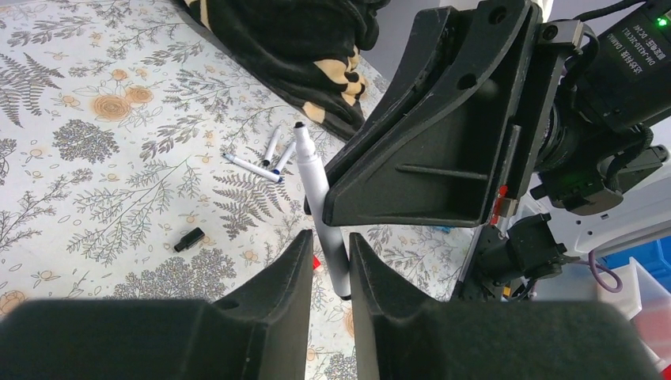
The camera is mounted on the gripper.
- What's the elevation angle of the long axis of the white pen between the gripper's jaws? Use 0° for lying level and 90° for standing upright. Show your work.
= Ends: lower 346,299; upper 296,123
Axis, upper to lower (right, down, forward): x=0.21, y=0.85, z=0.48
Up: x=0.46, y=-0.49, z=-0.74
Result: 42°.
